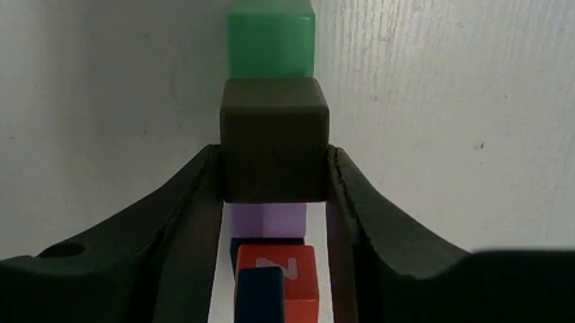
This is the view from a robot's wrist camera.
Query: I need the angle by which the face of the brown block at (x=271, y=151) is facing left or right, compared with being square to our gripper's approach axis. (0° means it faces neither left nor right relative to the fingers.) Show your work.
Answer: Normal (right, down, forward): [0.04, 0.43, -0.90]
Fingers: [0.02, -0.84, 0.54]
Result: Right by 4 deg.
